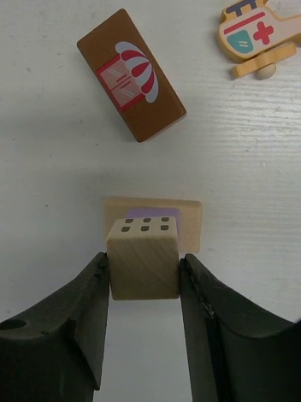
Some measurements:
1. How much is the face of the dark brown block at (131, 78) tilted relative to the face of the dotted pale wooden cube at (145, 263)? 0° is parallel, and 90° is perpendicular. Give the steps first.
Normal (right, down, forward): [-0.12, 0.20, -0.97]
Other normal: [-0.08, 0.27, -0.96]
Result: 5°
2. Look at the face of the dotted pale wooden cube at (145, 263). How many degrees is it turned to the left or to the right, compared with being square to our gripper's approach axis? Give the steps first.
Normal (right, down, forward): [-0.08, 0.27, -0.96]
Fingers: [-0.01, -0.73, 0.68]
Result: 6° to the left
